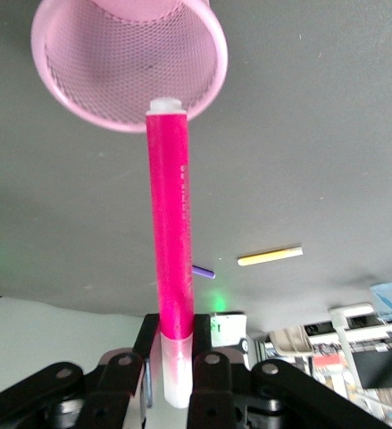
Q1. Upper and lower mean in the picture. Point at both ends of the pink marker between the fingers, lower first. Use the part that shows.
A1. (181, 407) and (166, 98)

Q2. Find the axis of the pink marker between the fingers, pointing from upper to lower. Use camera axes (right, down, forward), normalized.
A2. [0.03, 0.96, 0.28]

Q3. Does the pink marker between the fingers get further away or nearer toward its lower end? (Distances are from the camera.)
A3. Further away

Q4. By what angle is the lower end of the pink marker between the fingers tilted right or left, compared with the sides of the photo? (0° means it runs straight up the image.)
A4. Right by 3 degrees

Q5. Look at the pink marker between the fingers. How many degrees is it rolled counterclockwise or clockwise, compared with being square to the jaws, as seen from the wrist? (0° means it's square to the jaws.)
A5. 0 degrees

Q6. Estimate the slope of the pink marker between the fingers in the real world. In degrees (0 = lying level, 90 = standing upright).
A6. 47 degrees

